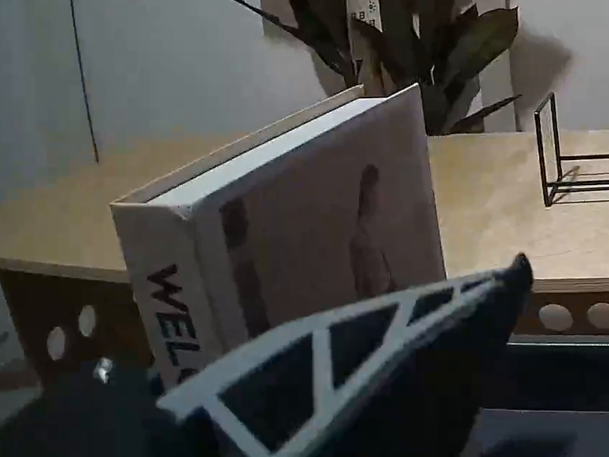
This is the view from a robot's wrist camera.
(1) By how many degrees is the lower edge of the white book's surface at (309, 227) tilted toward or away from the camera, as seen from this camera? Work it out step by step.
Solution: Normal (right, down, forward): [0.84, 0.03, -0.54]
Result: Away from the camera by 3 deg
